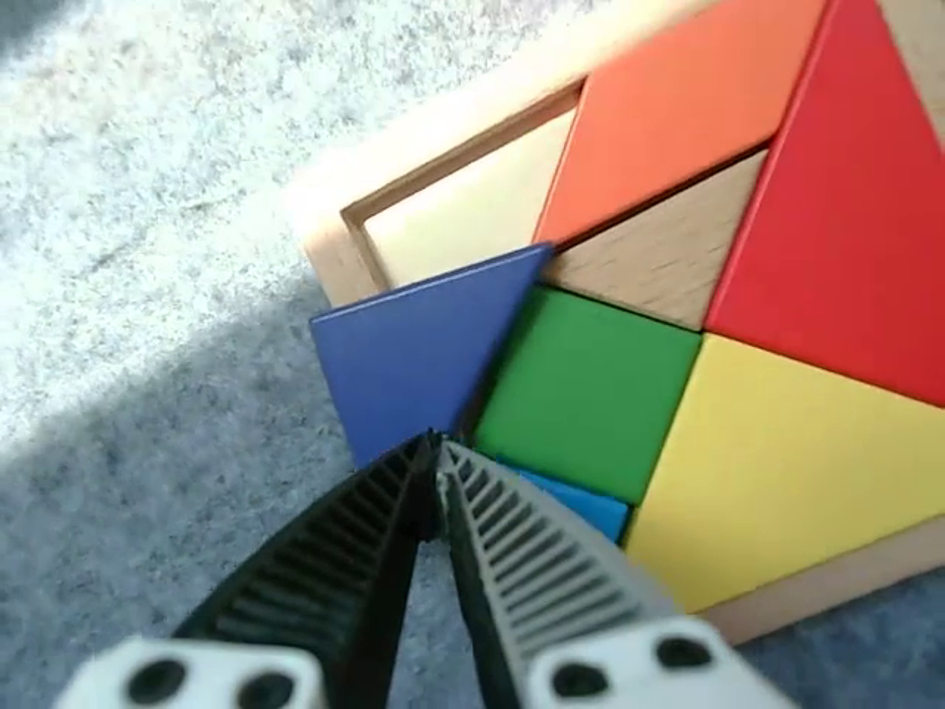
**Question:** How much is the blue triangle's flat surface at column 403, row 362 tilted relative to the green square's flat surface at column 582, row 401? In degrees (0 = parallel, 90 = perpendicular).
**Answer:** 7 degrees

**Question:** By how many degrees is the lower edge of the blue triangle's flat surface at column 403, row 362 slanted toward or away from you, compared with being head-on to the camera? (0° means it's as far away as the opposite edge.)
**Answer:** 15 degrees away

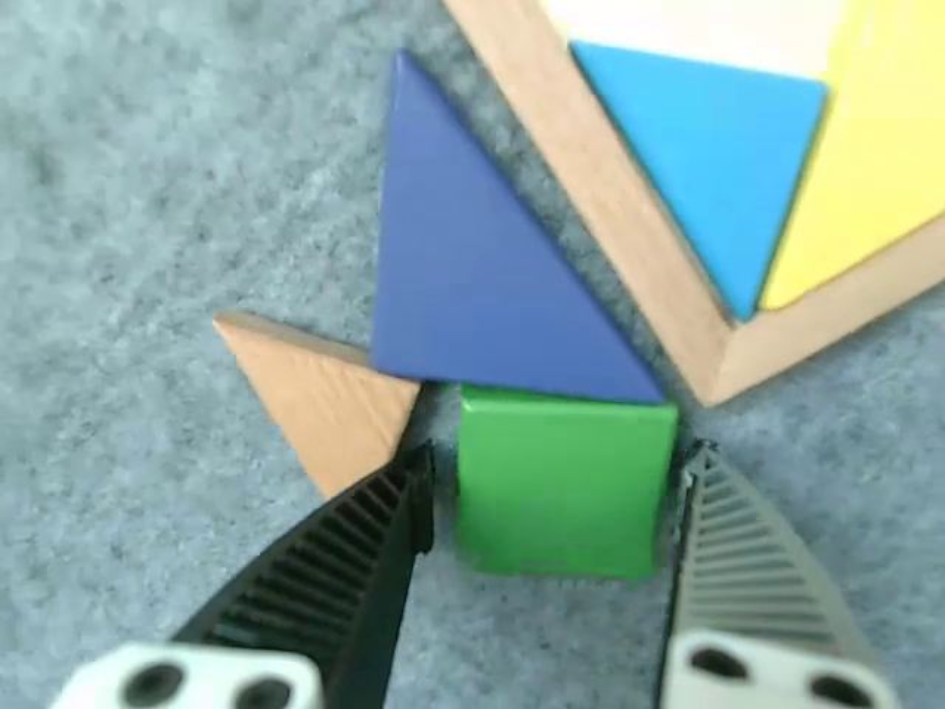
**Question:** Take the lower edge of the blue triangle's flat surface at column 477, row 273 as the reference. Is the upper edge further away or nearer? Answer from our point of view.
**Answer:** nearer

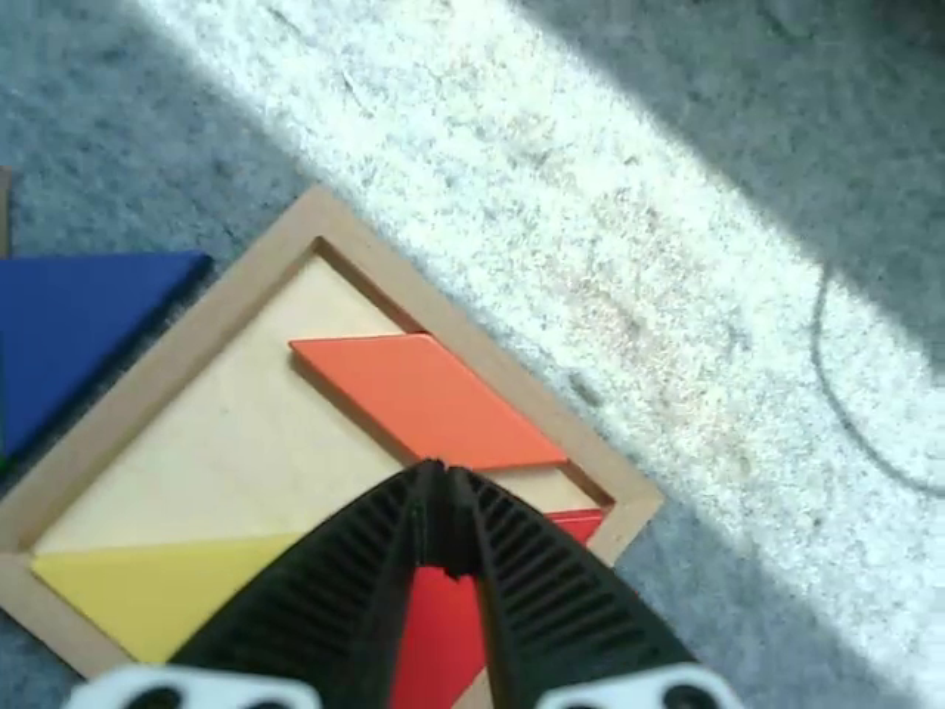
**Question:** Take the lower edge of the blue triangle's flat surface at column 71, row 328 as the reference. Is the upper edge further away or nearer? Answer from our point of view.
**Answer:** further away

